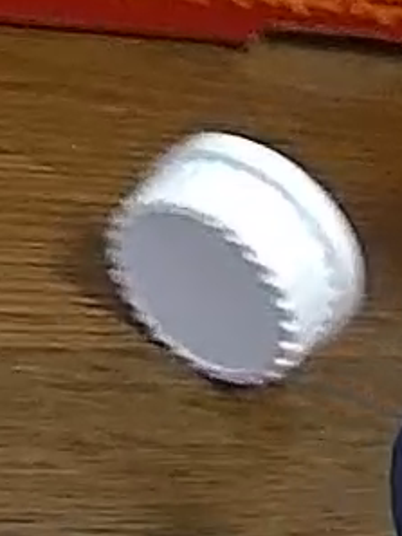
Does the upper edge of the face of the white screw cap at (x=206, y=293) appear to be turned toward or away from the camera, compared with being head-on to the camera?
toward
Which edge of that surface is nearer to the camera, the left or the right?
right
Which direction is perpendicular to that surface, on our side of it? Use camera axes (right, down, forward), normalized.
(-0.57, 0.50, -0.65)
